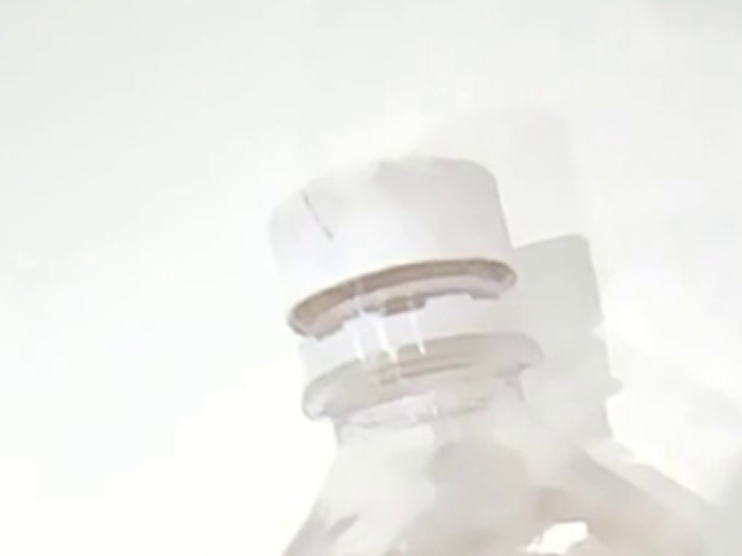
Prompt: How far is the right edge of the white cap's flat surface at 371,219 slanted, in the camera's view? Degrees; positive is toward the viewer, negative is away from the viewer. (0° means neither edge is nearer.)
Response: 23

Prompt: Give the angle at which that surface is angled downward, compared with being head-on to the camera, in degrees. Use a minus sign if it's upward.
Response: -18

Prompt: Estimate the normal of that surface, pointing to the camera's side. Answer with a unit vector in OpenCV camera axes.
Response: [-0.38, -0.26, -0.89]

